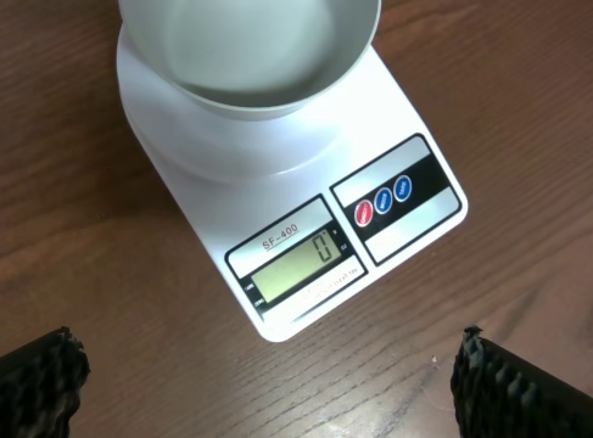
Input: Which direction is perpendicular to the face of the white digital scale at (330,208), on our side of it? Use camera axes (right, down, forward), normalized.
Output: x=0.18, y=-0.05, z=-0.98
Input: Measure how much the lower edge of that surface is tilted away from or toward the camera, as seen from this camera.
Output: toward the camera by 5 degrees
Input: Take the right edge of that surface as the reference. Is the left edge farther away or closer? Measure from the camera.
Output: closer
